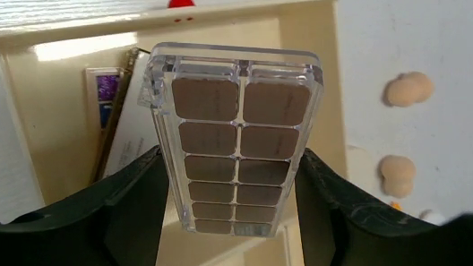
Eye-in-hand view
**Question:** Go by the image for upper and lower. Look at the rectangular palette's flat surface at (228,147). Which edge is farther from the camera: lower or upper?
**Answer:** Lower

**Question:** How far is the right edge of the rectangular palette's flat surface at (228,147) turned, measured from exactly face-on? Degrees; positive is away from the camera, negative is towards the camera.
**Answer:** -3

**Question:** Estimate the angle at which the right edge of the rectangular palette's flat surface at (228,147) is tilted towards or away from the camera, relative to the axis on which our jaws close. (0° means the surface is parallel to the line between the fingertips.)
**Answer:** 0 degrees

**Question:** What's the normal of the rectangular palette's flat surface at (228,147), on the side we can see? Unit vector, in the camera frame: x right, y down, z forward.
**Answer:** (-0.02, 0.79, -0.61)

